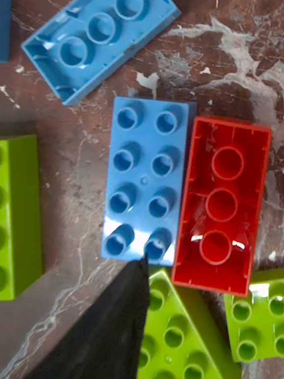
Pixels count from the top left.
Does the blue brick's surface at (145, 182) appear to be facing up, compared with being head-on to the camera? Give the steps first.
Normal (right, down, forward): (-0.32, 0.25, -0.91)
Result: No
